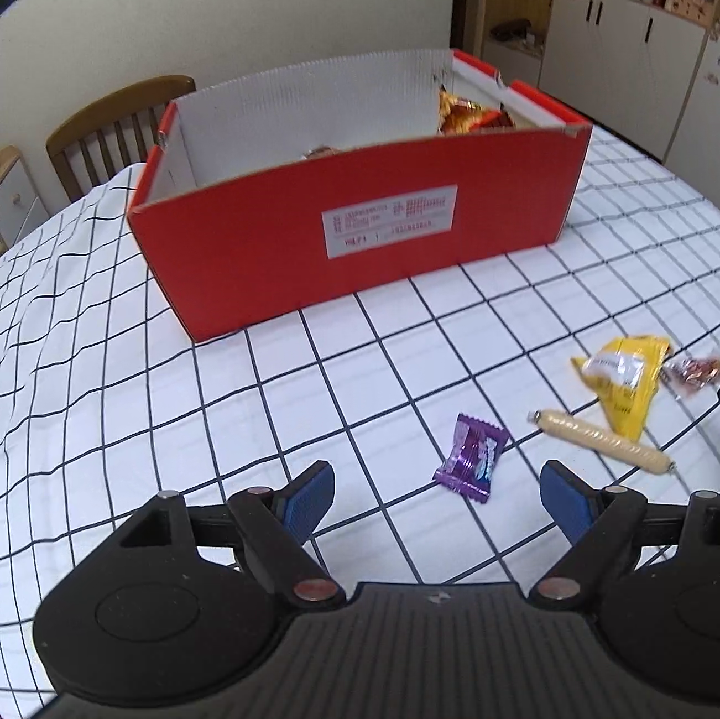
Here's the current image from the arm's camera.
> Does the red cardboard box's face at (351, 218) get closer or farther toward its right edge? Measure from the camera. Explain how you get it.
Normal (right, down, forward): [0.30, 0.80, -0.52]
Result: farther
